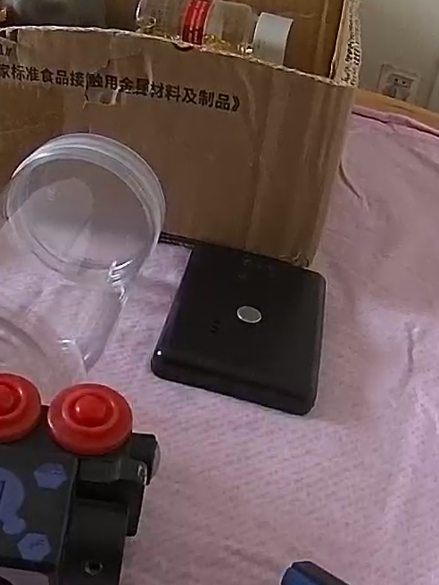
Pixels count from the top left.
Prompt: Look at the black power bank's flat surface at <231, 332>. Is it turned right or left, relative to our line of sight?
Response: Right

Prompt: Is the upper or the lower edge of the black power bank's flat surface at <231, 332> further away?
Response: The upper edge

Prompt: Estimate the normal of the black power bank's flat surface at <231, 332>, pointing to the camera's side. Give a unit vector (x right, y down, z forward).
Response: [0.18, -0.77, -0.61]

